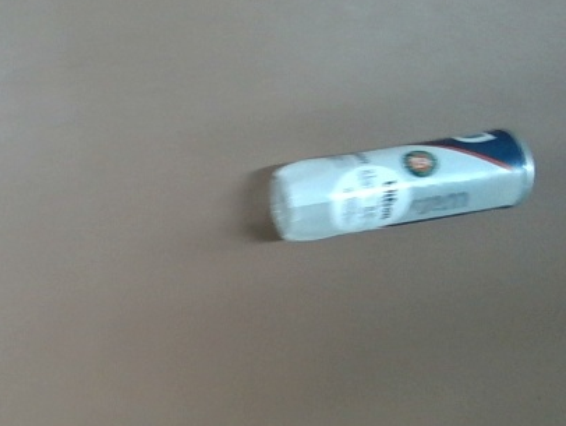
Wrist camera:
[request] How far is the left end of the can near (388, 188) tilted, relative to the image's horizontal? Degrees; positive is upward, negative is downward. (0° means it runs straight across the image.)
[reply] -11
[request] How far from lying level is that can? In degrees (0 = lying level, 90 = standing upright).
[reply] 0°
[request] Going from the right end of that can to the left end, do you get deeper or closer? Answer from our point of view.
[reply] Closer
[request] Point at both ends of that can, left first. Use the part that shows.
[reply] (270, 212) and (533, 160)
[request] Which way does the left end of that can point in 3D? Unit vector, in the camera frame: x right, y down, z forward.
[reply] x=-0.95, y=0.18, z=-0.26
